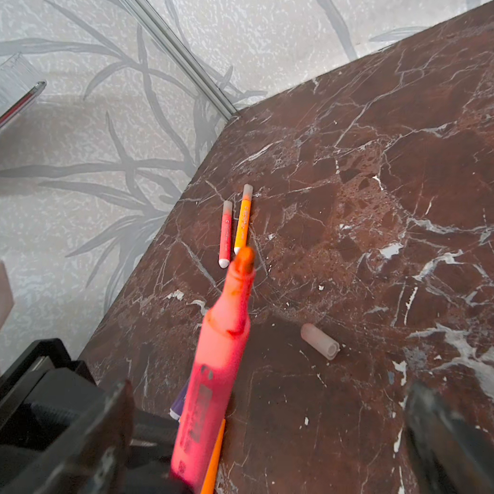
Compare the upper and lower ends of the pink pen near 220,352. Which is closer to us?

upper

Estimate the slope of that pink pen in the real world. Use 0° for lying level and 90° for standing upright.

33°

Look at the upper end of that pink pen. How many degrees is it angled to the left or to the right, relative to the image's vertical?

right by 16°

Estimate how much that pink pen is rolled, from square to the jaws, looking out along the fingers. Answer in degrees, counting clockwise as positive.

16

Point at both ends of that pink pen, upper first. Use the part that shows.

249,247 and 181,489

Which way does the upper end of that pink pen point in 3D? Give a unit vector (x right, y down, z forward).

[0.25, -0.86, -0.43]

